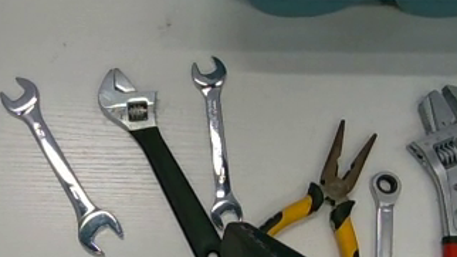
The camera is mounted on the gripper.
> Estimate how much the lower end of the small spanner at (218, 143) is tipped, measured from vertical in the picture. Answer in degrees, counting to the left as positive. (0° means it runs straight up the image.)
-7
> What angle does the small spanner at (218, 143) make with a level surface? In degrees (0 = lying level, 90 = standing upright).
0°
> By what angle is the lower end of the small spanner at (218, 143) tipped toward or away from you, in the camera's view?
toward me by 17°
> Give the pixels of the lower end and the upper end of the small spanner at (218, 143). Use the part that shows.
(228, 228) and (207, 58)
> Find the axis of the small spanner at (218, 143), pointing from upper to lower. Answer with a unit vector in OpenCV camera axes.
x=0.12, y=0.94, z=-0.31
